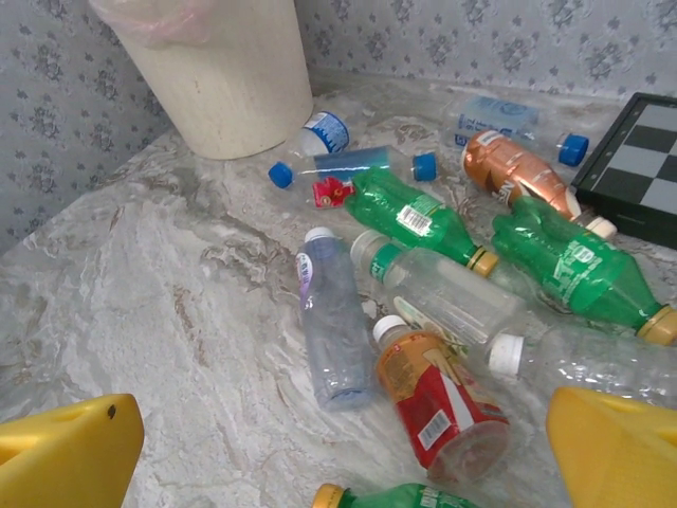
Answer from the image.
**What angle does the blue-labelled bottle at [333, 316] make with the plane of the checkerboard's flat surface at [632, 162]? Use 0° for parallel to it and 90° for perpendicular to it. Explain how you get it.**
Ends: lower [348, 409]; upper [318, 227]
Axis, upper to lower (right, down, forward): (0.14, 0.72, -0.68)
Other normal: (-0.21, -0.65, -0.73)
Result: 1°

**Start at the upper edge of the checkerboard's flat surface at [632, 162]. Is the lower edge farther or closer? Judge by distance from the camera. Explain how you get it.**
Normal (right, down, forward): (-0.21, -0.65, -0.73)
Result: closer

